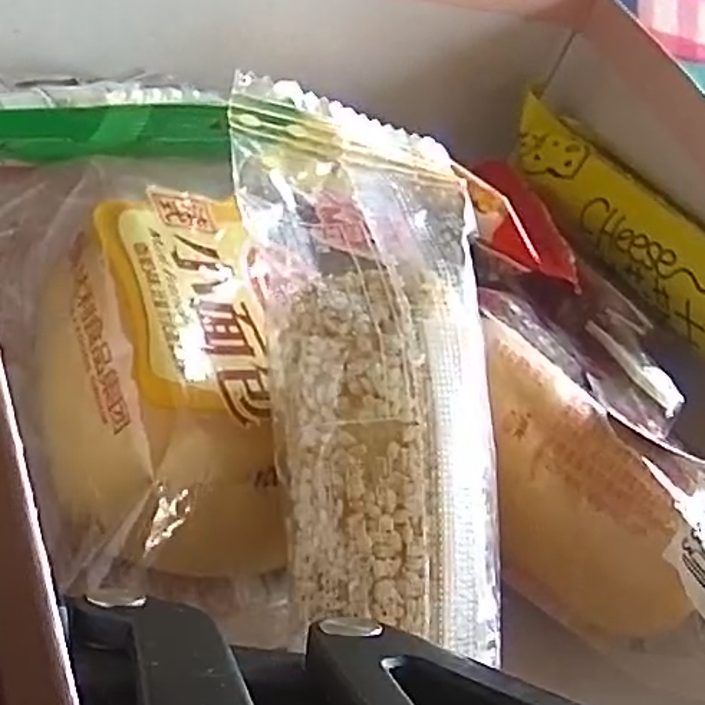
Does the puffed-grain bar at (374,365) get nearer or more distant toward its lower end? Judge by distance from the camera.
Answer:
Nearer.
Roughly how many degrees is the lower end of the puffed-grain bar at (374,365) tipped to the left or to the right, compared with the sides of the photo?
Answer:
To the right by 9 degrees.
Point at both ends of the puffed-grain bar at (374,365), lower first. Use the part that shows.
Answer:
(412,676) and (312,57)
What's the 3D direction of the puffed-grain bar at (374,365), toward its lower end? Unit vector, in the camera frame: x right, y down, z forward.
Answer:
(0.16, 0.92, -0.35)
